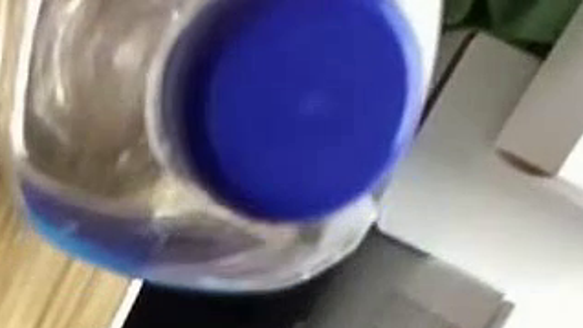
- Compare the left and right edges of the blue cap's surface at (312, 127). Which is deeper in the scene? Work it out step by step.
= Normal (right, down, forward): (0.23, 0.09, -0.97)
Result: The right edge
